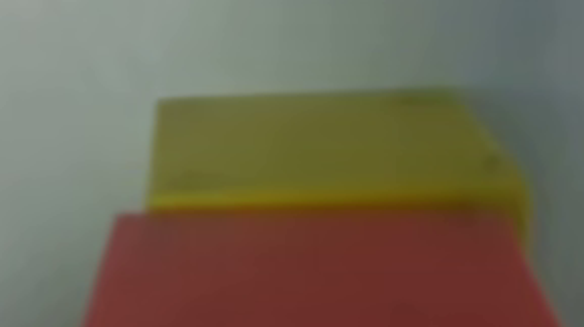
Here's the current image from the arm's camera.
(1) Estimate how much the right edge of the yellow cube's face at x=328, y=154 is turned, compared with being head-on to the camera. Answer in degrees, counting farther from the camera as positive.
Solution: 2
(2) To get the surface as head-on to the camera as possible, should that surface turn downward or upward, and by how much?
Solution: Turn it down by 70°.
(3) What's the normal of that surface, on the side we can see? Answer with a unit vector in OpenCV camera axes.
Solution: x=0.00, y=-0.94, z=-0.35
